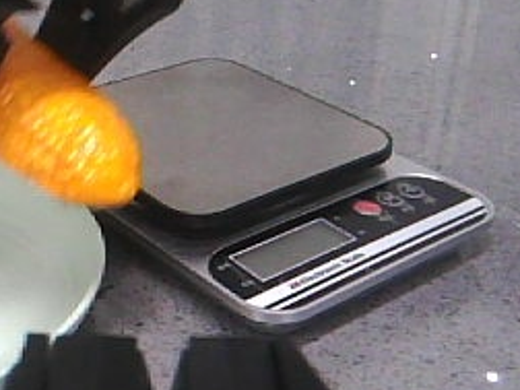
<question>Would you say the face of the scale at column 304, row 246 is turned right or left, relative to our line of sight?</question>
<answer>Right.</answer>
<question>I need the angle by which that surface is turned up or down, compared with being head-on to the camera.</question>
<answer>56° up.</answer>
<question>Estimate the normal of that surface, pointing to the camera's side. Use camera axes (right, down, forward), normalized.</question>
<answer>x=0.08, y=-0.85, z=-0.52</answer>
